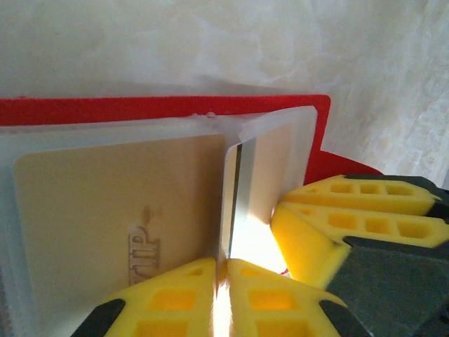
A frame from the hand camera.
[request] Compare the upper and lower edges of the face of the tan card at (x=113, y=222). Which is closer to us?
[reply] upper
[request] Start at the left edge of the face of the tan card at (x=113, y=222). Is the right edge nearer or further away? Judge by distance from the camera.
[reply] further away
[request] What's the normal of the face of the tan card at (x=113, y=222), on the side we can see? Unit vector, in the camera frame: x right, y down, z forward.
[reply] [0.65, 0.28, -0.71]
